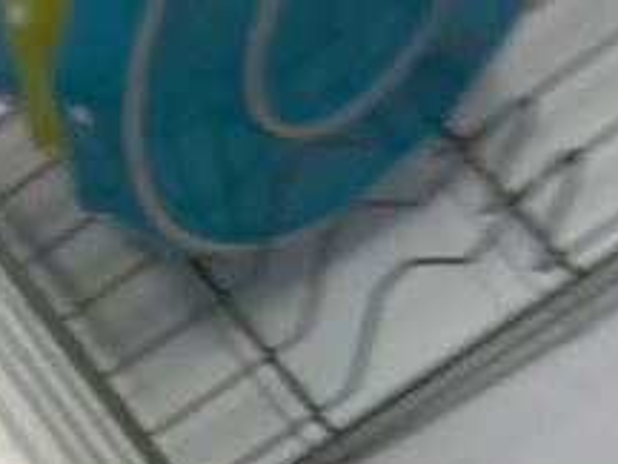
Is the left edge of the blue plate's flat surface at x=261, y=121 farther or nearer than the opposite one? nearer
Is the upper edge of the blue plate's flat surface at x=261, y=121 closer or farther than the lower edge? closer
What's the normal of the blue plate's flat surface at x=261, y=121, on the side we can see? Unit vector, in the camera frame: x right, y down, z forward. [0.62, 0.55, -0.56]
